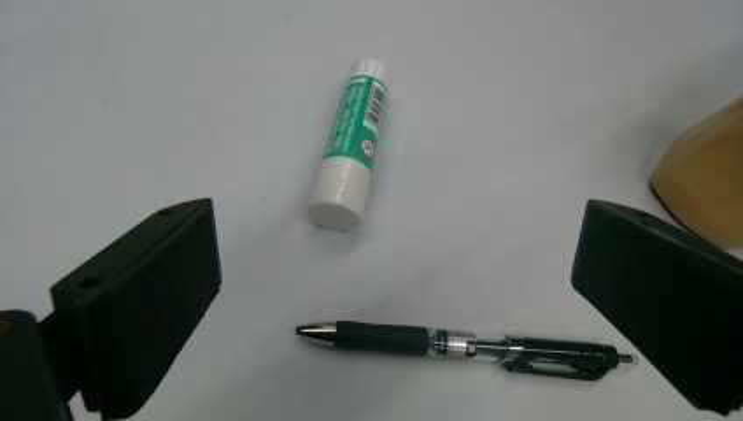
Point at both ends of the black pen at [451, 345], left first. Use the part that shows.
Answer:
[297, 328] and [636, 366]
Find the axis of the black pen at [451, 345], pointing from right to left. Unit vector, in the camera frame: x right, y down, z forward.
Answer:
(-0.98, -0.15, -0.10)
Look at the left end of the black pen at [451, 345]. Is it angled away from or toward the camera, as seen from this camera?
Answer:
Toward the camera
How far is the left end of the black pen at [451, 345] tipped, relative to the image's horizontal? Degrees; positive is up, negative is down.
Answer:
6
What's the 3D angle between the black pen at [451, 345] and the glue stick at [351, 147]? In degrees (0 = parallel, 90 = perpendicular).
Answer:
86°
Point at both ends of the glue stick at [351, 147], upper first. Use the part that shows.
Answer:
[371, 59] and [332, 229]
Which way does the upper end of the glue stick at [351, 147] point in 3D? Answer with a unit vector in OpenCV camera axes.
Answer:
(0.16, -0.87, 0.47)
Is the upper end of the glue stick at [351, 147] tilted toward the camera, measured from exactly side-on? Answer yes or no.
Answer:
No
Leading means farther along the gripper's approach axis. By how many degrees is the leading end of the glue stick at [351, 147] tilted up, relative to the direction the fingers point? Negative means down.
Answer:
44
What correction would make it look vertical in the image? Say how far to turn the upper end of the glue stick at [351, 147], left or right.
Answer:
Turn it 13° left
